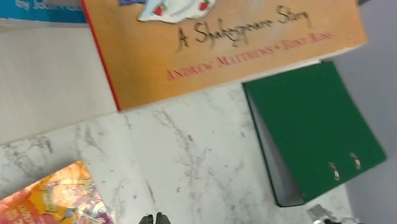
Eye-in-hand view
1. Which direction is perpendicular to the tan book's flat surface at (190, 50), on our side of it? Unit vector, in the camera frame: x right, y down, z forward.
[0.44, -0.23, -0.87]
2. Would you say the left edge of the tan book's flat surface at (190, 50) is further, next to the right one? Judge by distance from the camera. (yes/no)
No.
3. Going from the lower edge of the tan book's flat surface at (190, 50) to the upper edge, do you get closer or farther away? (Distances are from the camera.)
Farther away.
